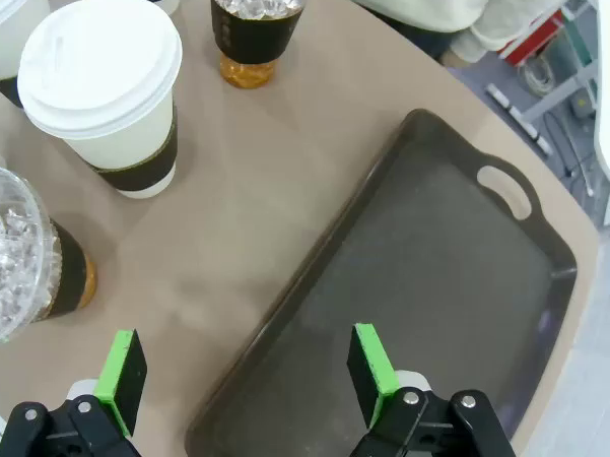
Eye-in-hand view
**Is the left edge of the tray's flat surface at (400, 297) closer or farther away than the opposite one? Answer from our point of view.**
closer

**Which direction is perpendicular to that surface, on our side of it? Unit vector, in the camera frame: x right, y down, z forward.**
[0.23, -0.20, -0.95]

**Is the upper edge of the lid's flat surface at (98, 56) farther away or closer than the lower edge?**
farther away

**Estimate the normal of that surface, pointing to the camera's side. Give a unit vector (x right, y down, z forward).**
[0.30, -0.21, -0.93]

